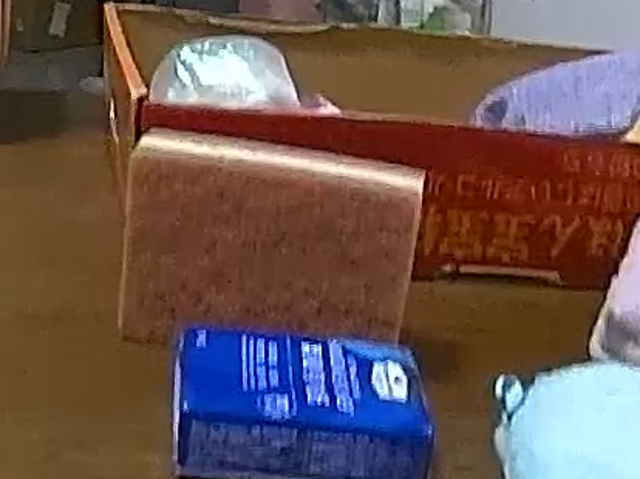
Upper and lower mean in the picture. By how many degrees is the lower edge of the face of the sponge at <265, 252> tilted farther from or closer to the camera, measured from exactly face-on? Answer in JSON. {"direction": "farther", "degrees": 17}
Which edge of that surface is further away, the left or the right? the left edge
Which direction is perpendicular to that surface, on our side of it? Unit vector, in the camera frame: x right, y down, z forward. (-0.12, 0.27, -0.95)
